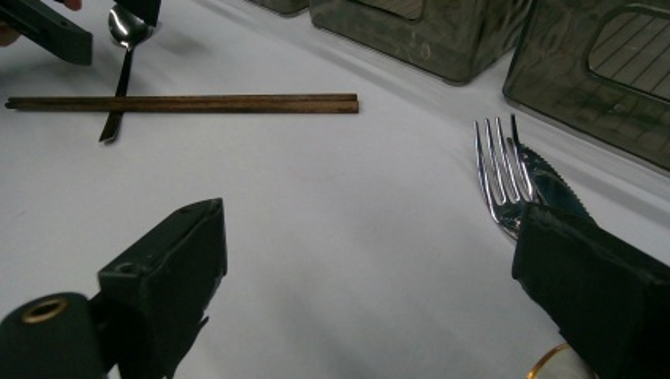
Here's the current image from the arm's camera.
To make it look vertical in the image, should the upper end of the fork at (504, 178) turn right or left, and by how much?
Turn it 6 degrees right.

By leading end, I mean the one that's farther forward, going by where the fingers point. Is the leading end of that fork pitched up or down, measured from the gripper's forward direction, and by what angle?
35 degrees up.

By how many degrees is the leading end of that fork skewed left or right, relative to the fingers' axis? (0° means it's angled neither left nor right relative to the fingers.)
15 degrees right.

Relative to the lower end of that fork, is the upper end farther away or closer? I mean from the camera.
Farther away.

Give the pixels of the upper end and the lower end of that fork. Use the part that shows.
(497, 117) and (510, 239)

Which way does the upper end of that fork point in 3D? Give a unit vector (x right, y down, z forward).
[0.22, -0.77, 0.60]

